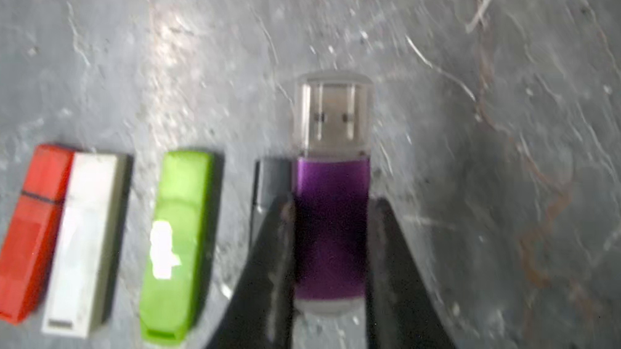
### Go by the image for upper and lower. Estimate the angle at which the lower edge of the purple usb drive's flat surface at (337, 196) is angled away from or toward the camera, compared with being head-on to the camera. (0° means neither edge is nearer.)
away by 15 deg

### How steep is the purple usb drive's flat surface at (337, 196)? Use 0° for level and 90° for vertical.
13 deg

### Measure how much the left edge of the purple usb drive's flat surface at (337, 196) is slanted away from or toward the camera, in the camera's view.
toward by 7 deg

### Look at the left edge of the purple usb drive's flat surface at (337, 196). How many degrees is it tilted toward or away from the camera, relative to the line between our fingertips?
toward by 6 deg

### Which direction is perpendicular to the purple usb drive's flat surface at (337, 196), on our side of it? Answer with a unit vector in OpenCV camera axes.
(0.05, 0.22, -0.98)

